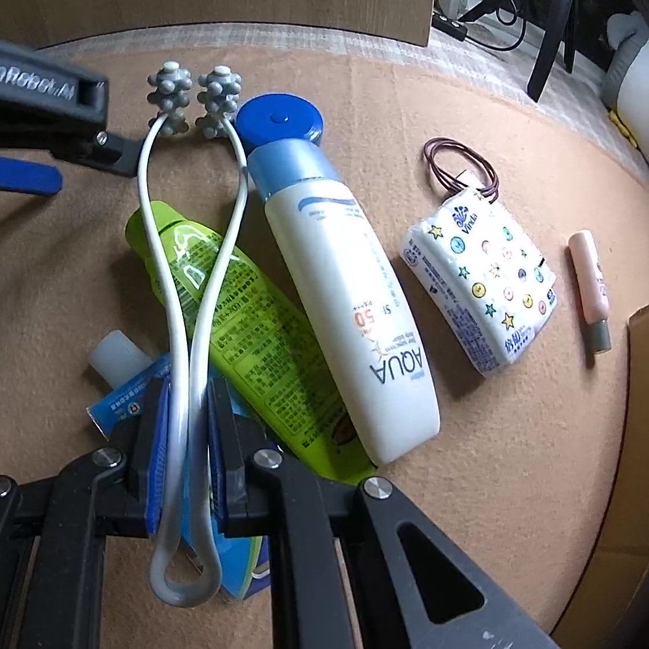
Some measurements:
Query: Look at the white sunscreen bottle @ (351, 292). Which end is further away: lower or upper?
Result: the upper end
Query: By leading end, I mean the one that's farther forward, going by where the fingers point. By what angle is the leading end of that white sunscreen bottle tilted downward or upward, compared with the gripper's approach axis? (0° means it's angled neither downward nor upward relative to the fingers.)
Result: 53° upward
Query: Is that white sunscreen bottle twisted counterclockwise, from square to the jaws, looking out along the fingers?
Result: yep
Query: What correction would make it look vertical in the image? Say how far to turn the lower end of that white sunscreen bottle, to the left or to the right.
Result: turn it 23° to the left
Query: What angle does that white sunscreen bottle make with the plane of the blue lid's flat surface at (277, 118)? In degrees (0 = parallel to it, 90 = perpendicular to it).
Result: 0°
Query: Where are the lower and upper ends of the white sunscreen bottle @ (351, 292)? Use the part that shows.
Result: (407, 455) and (271, 138)
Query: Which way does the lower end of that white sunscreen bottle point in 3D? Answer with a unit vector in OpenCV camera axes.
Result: (0.37, 0.92, -0.17)
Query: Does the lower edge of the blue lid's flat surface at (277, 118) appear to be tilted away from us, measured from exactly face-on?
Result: nope
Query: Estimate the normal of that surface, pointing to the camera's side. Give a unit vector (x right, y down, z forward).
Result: (0.17, -0.23, -0.96)
